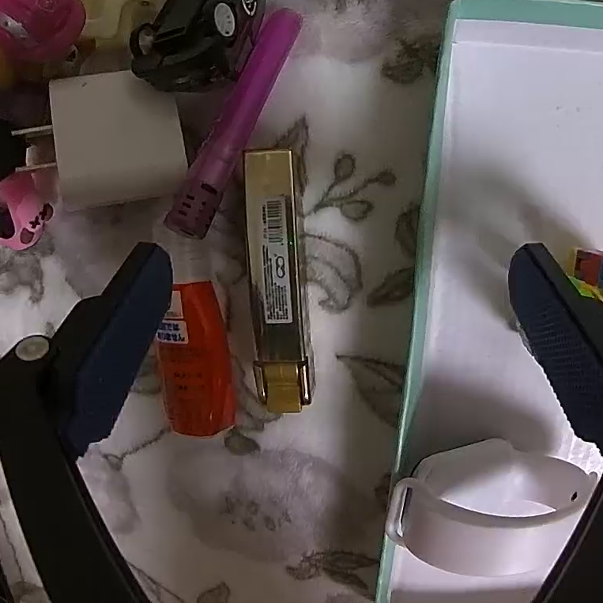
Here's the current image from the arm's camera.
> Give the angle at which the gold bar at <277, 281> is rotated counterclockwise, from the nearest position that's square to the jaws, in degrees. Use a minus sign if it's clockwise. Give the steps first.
Ends: upper <270, 149>; lower <287, 412>
Axis, lower to upper (right, down, forward): x=-0.06, y=-0.99, z=-0.14
Fingers: x=0.06, y=-0.59, z=0.80
Result: 4
